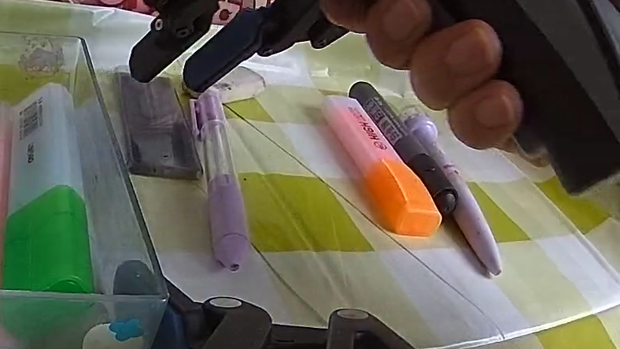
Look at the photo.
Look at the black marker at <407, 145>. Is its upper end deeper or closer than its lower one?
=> Deeper
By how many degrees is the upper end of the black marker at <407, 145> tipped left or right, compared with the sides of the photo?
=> 39° left
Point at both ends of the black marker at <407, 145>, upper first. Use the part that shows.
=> <354, 83> and <455, 209>
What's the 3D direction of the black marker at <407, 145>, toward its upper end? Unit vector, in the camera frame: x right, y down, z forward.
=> [-0.29, -0.53, 0.80]
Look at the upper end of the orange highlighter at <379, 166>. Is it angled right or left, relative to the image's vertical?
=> Left
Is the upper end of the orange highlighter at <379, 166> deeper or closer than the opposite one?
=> Deeper
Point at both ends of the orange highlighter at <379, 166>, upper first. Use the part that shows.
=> <330, 94> and <423, 241>
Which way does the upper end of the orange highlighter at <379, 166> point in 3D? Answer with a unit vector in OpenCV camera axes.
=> [-0.29, -0.56, 0.78]
